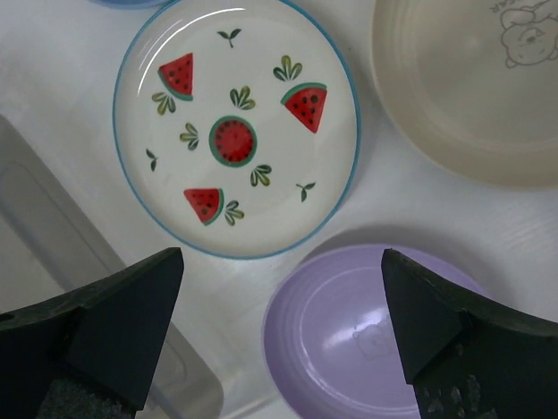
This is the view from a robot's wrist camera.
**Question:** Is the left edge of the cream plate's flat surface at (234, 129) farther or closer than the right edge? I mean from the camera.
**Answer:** Farther

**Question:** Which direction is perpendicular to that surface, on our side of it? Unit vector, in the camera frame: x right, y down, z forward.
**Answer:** x=-0.29, y=0.26, z=-0.92

